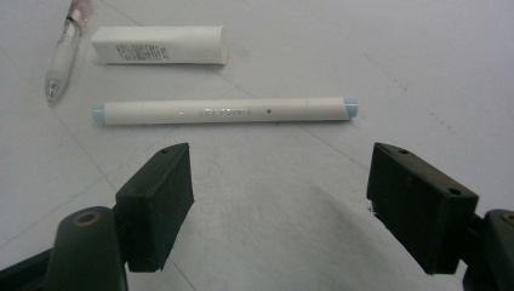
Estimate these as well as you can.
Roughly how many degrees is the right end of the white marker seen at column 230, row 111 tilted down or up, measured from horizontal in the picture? 1° up.
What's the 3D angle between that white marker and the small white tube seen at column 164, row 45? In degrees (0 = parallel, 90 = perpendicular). 6°.
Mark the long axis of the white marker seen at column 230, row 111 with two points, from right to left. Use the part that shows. column 356, row 110 and column 92, row 114
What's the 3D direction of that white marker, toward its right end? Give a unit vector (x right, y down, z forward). x=1.00, y=-0.02, z=0.00
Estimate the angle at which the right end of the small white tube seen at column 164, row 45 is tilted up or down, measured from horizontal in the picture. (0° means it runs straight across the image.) 1° down.
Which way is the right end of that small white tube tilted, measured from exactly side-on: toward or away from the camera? Toward.
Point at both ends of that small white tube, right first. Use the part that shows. column 226, row 46 and column 92, row 45
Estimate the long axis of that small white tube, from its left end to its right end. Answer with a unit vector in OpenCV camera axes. x=1.00, y=0.05, z=-0.07
